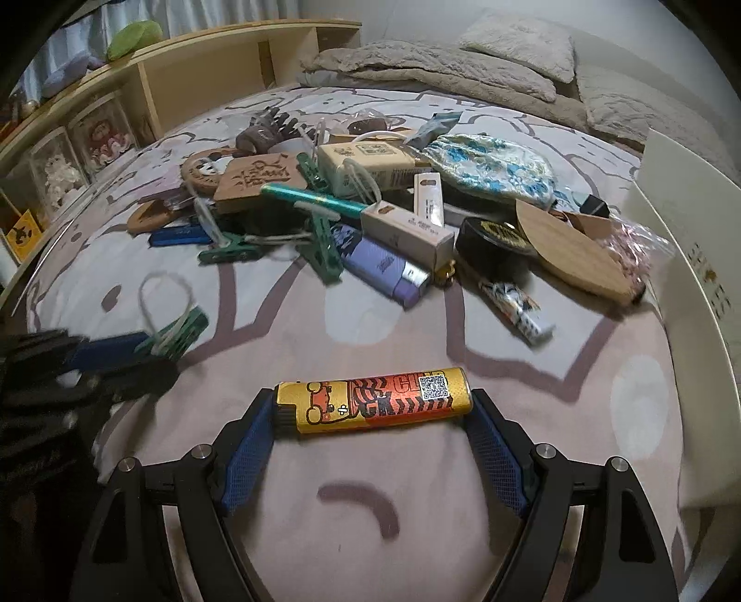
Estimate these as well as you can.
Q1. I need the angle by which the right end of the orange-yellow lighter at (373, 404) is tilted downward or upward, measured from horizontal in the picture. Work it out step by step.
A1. Ends: right (470, 386); left (275, 414)
Result: 8° up

